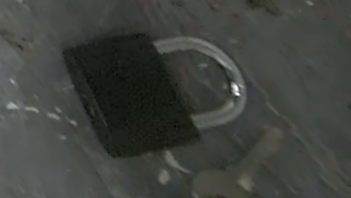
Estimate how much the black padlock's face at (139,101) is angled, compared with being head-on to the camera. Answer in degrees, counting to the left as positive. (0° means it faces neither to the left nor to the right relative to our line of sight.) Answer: -24
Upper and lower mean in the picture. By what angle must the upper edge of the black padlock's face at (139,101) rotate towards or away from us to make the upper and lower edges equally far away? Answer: Turn it 2 degrees away from us
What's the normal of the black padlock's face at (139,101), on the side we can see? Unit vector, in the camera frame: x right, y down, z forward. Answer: x=0.43, y=0.02, z=-0.90
